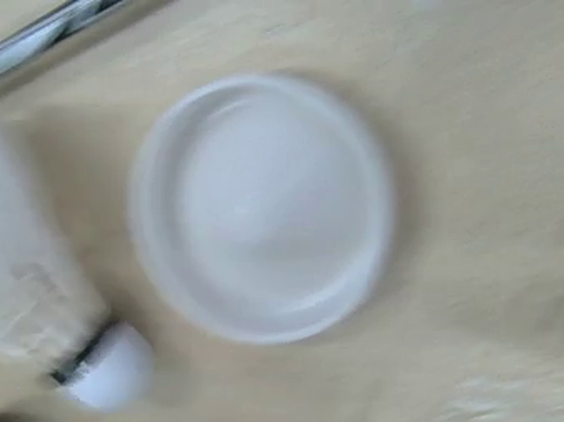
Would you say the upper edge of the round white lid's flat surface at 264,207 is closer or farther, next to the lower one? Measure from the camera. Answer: closer
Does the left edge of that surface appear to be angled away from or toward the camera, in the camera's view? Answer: away
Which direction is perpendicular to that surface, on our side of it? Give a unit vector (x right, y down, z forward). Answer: (-0.33, 0.23, -0.91)
